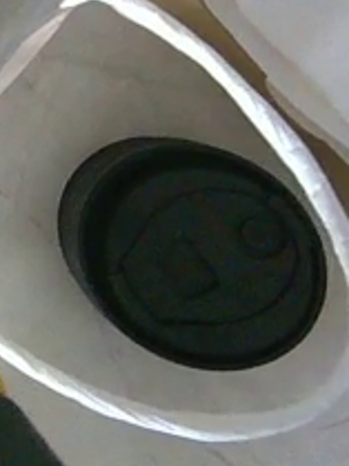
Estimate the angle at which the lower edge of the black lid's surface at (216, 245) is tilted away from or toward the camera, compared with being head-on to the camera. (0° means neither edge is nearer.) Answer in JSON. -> {"direction": "away", "degrees": 6}
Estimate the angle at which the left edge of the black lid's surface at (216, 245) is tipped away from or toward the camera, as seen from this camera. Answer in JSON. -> {"direction": "toward", "degrees": 18}
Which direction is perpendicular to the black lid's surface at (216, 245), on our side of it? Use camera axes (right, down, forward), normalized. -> [0.27, 0.09, -0.96]
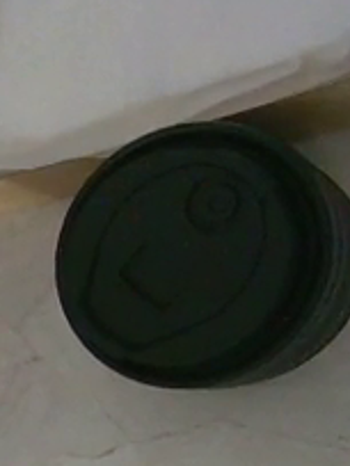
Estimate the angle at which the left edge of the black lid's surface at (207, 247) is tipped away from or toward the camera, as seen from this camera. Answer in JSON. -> {"direction": "away", "degrees": 14}
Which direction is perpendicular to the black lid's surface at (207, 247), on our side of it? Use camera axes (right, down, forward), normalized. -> [-0.28, -0.09, -0.96]
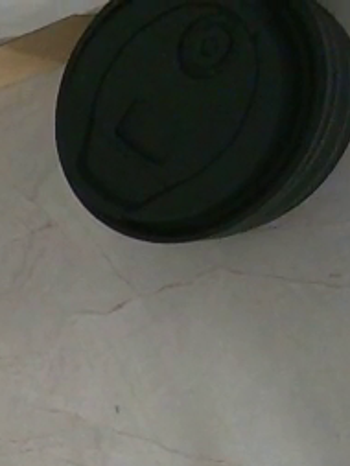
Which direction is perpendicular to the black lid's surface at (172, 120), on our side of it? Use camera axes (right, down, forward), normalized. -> [-0.29, 0.07, -0.95]
